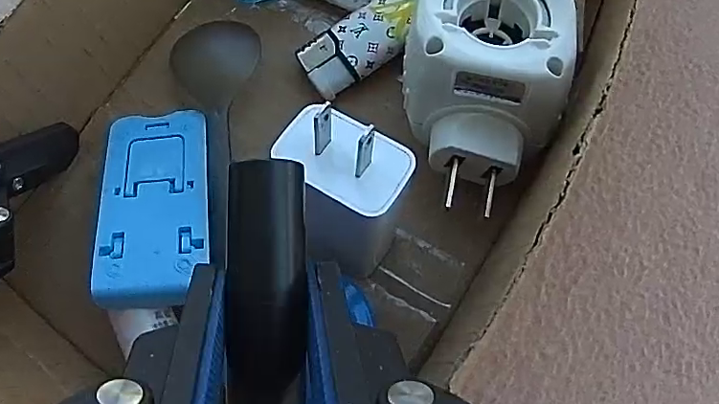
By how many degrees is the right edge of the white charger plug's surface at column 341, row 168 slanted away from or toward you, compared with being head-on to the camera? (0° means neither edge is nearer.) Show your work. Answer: Normal (right, down, forward): x=0.04, y=-0.45, z=-0.89
Result: 0 degrees
